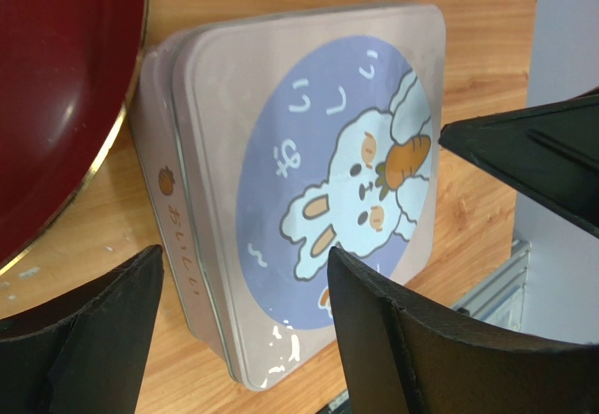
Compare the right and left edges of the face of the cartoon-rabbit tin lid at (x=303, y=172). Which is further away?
right
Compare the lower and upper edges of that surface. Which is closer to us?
upper
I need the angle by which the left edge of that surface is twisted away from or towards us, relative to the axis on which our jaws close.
35 deg towards
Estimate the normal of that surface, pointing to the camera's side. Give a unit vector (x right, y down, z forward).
(0.67, 0.19, -0.71)
